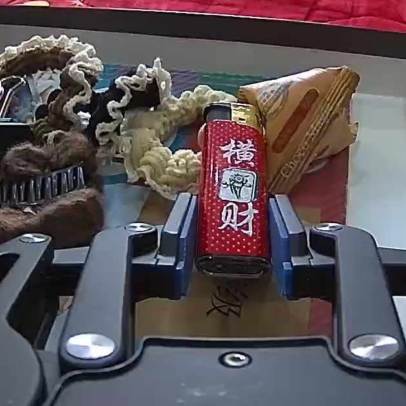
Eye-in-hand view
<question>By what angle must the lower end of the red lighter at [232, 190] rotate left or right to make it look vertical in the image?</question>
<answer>turn it left by 1 degree</answer>
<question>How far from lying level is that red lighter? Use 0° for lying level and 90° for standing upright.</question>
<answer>6 degrees</answer>
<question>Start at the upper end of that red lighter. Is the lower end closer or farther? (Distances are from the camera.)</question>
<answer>closer</answer>
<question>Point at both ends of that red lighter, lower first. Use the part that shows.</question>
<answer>[234, 277] and [231, 103]</answer>
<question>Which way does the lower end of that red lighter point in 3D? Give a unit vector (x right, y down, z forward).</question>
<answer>[-0.02, 0.81, -0.58]</answer>
